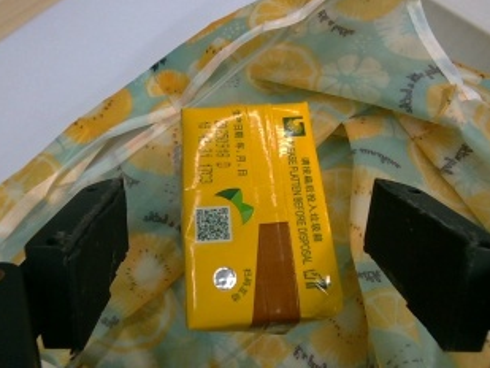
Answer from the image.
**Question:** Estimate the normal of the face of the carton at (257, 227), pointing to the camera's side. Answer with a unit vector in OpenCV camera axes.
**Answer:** x=0.09, y=-0.33, z=-0.94

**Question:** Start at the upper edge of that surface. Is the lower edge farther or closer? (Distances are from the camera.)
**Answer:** Closer

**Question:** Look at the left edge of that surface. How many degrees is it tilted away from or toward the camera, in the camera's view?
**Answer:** 8 degrees toward the camera

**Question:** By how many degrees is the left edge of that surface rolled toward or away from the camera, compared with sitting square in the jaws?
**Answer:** 1 degree toward the camera

